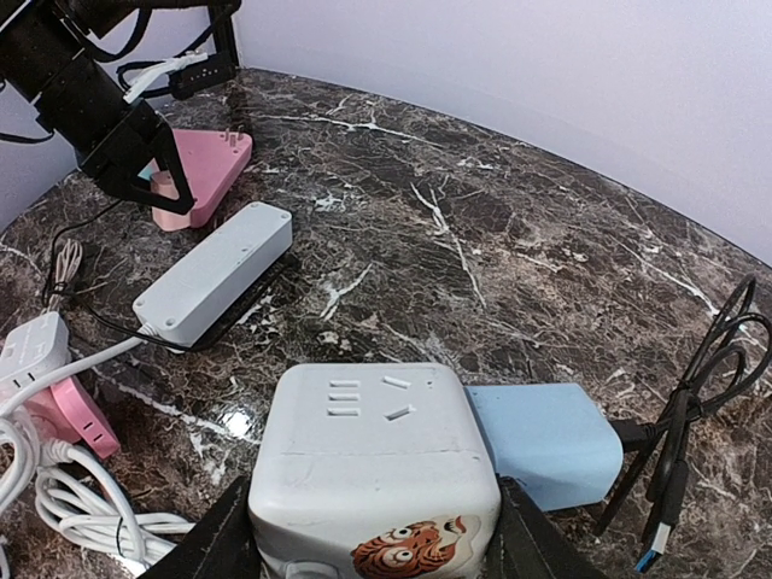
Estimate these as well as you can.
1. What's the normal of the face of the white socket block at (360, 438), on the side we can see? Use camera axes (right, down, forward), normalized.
x=0.02, y=-0.93, z=-0.38
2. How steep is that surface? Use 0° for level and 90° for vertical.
31 degrees.
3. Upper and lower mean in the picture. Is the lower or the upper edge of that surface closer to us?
The lower edge.
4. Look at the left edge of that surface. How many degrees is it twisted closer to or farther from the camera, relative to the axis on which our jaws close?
Closer to the camera by 1 degree.
